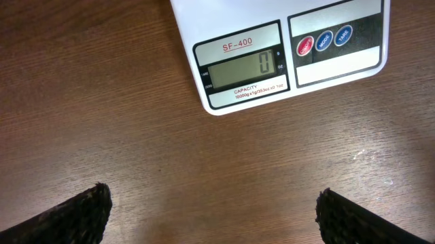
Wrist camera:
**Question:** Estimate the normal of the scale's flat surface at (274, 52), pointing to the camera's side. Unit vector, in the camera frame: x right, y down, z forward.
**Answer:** (0.01, 0.39, -0.92)

